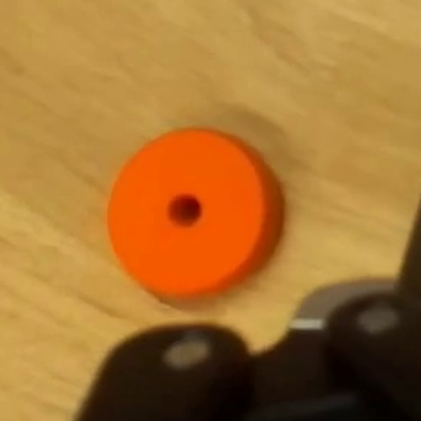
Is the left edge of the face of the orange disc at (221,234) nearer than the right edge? no
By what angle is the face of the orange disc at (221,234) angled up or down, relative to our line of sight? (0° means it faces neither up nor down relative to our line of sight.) up by 3°
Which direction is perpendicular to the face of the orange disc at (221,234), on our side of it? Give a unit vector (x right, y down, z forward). [-0.36, -0.08, -0.93]
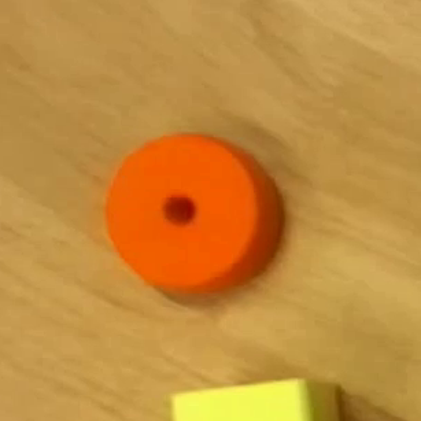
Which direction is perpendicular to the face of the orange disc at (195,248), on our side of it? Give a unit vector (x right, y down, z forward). [-0.50, -0.14, -0.85]
